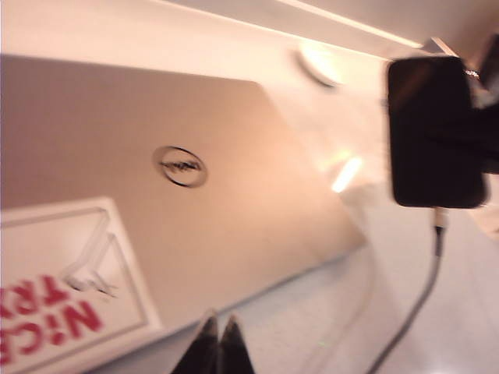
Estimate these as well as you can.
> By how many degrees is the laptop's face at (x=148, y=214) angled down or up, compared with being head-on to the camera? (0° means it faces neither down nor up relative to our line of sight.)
32 degrees up
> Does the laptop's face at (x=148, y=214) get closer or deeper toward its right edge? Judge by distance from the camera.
deeper
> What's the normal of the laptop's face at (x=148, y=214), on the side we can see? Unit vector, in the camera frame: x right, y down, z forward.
[0.49, -0.57, -0.66]
